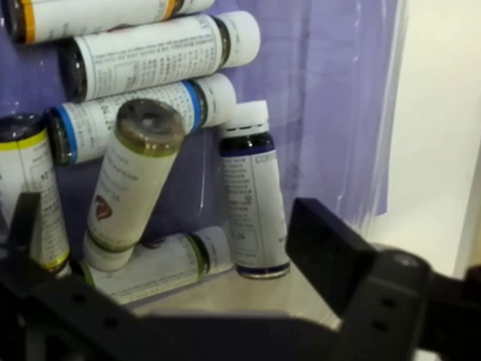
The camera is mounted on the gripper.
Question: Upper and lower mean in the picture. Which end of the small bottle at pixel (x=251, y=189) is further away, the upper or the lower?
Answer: The lower end

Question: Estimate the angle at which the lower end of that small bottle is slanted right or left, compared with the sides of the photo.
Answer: Right by 8 degrees

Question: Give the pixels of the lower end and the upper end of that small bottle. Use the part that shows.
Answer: (x=263, y=278) and (x=240, y=103)

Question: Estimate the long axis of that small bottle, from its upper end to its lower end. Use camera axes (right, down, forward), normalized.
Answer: (0.12, 0.98, 0.17)

